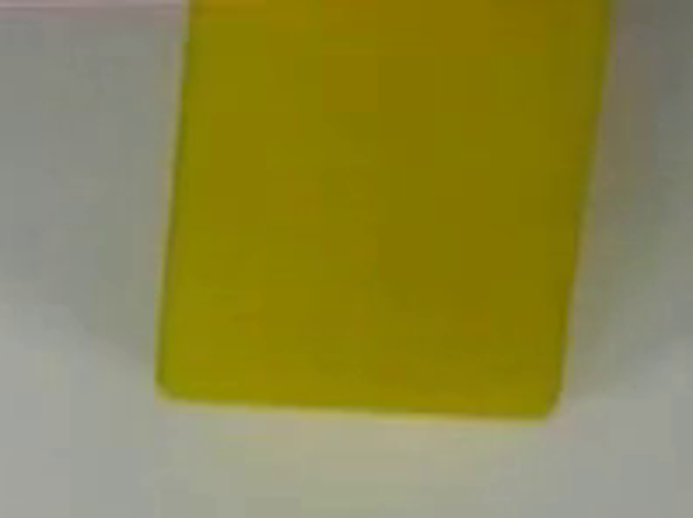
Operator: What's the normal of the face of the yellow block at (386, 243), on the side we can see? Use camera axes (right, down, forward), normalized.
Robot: (-0.06, -0.08, -0.99)
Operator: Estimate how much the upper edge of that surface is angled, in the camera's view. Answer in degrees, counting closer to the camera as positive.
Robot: -5
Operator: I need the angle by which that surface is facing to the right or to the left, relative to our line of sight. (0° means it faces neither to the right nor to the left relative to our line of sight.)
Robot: To the left by 3 degrees
